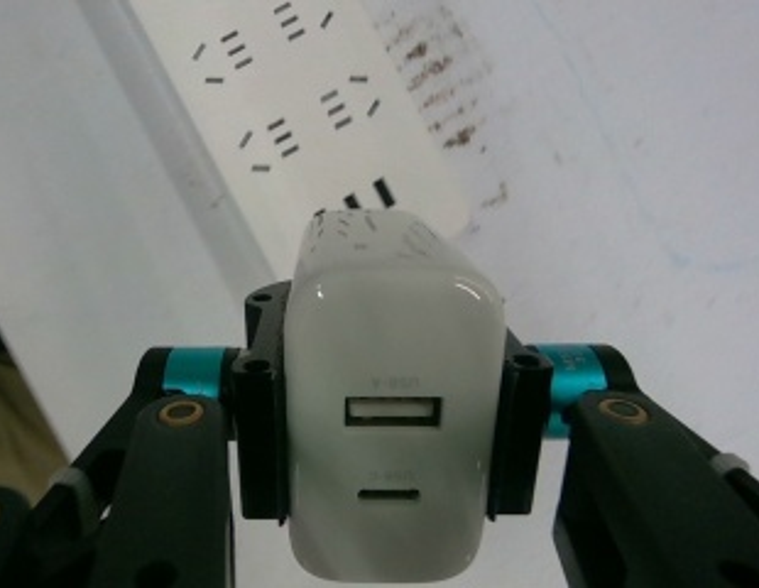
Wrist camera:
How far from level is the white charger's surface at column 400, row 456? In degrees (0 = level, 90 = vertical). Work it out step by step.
Normal (right, down, forward): [0.11, 0.30, -0.95]
Up: [0.12, 0.04, -0.99]
Result: 15 degrees
